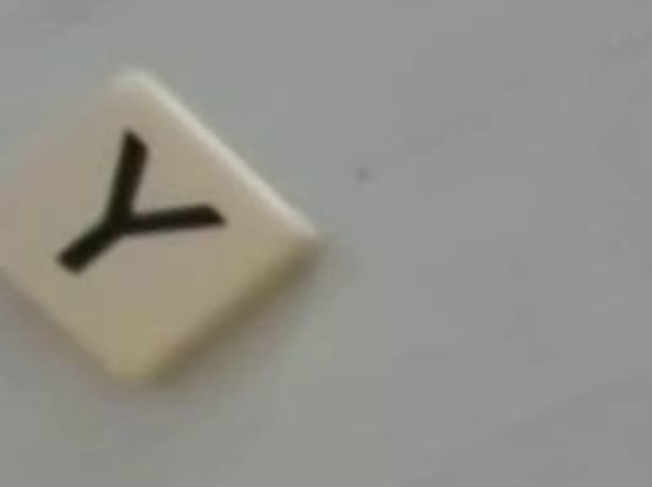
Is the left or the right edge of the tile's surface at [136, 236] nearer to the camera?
Right
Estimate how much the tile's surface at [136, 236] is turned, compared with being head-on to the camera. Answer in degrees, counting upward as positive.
8
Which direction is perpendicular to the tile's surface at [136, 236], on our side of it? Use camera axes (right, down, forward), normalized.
(-0.37, -0.13, -0.92)
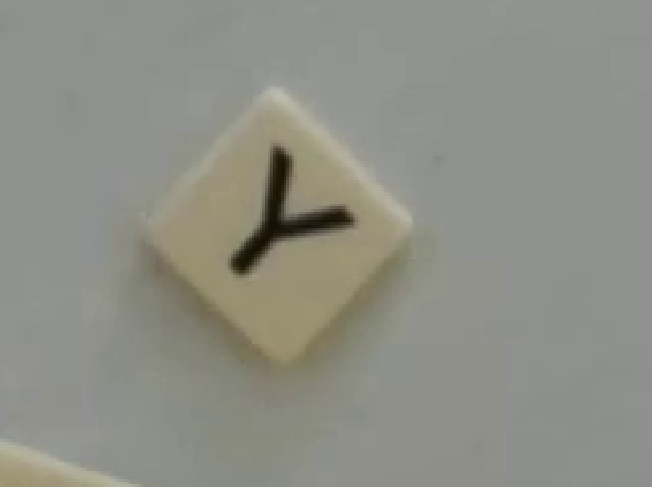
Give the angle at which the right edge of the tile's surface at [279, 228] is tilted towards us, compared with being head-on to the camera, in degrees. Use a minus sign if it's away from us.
1
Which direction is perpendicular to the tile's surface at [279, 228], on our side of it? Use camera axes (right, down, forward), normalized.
(0.00, 0.02, -1.00)
